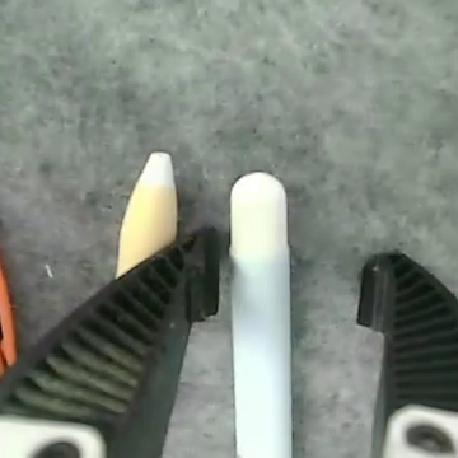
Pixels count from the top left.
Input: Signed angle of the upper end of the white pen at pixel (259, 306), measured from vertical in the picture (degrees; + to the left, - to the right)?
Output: 1
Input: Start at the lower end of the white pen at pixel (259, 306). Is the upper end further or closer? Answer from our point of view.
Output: Closer.
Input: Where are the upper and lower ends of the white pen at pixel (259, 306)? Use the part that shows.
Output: (257, 173) and (261, 457)
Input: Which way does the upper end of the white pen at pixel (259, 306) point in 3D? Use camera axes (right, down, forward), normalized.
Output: [-0.03, -0.96, -0.28]
